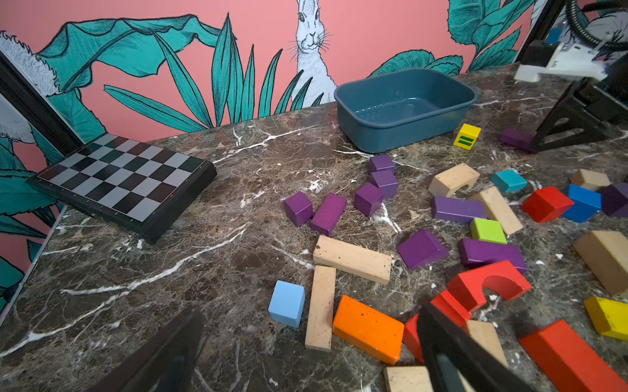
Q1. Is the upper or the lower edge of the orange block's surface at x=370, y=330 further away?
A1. Upper

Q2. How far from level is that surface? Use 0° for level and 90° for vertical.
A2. 2°

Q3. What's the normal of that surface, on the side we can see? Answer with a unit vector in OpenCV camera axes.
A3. [-0.06, -0.66, -0.75]

